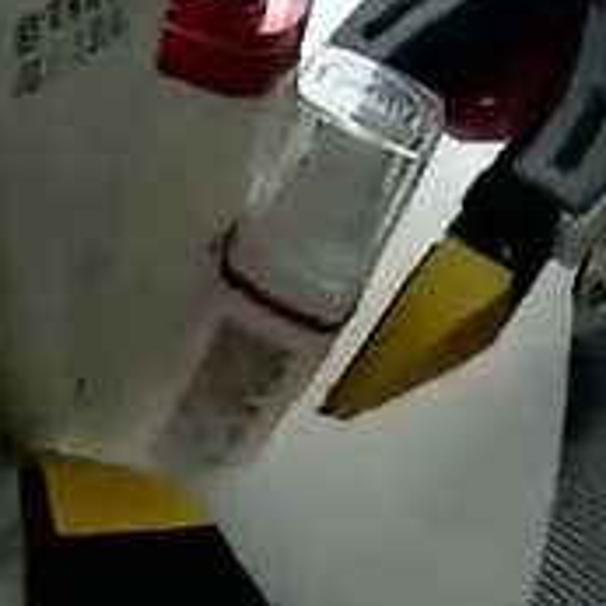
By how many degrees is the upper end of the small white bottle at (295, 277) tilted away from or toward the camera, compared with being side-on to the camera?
37° toward.
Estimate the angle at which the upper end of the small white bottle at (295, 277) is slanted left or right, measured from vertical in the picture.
27° right.
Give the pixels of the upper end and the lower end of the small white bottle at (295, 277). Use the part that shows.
(387, 67) and (181, 475)
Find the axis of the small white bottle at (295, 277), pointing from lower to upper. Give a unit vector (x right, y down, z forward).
(0.39, -0.72, -0.57)
